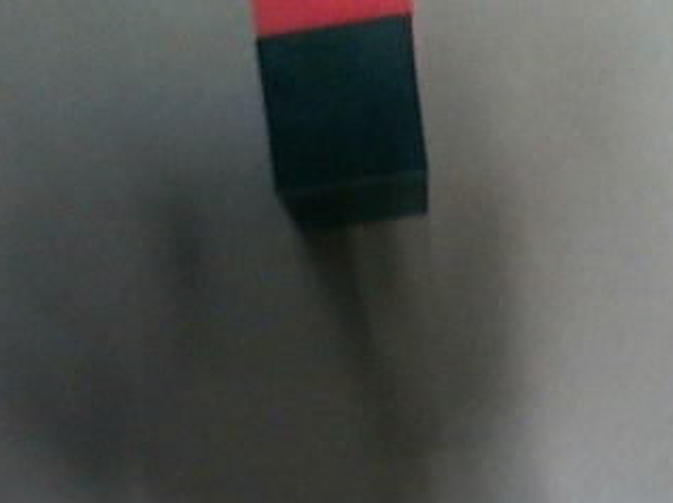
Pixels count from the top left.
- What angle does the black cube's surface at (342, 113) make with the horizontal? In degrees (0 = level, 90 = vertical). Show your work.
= Normal (right, down, forward): (-0.09, -0.09, -0.99)
Up: (-0.11, -0.23, -0.97)
Result: 8°
